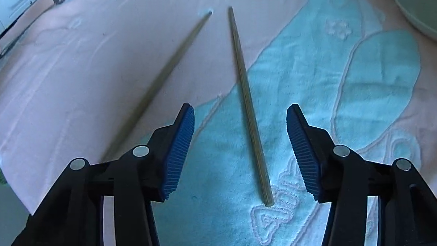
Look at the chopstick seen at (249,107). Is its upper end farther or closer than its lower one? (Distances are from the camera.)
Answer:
Farther.
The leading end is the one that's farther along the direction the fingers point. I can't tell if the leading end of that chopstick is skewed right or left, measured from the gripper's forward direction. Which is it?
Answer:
Left.
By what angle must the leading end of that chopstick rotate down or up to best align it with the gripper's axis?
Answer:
Turn it down by 29 degrees.
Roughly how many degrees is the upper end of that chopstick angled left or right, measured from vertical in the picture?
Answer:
Left by 11 degrees.
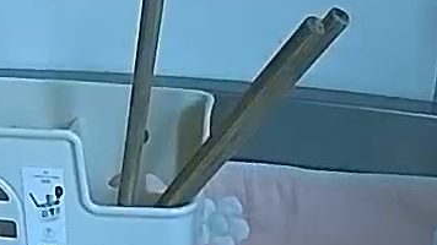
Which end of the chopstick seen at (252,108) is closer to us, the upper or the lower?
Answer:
The upper end.
